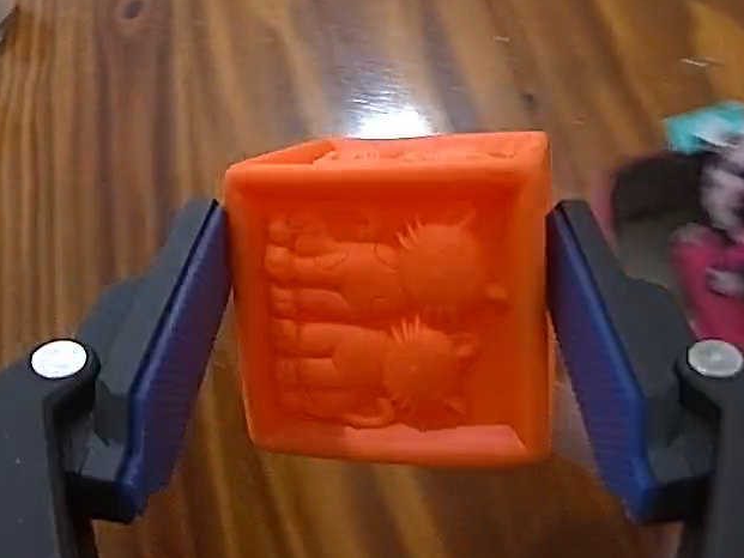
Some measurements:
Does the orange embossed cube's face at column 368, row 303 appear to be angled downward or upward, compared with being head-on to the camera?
downward
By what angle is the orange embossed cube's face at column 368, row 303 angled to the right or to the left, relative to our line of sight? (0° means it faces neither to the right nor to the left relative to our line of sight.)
11 degrees to the left
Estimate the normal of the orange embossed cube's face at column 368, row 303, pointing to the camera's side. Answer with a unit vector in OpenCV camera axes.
[-0.19, 0.20, -0.96]
